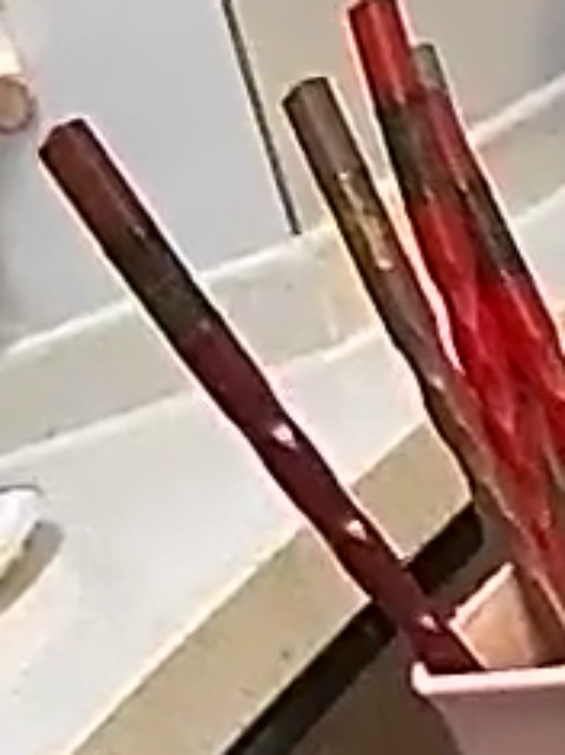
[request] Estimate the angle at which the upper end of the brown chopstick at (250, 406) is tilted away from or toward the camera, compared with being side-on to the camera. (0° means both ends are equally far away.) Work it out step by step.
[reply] Ends: upper (52, 127); lower (465, 680)
Axis, lower to upper (right, down, forward): x=-0.63, y=-0.78, z=-0.08
Result: toward by 5°
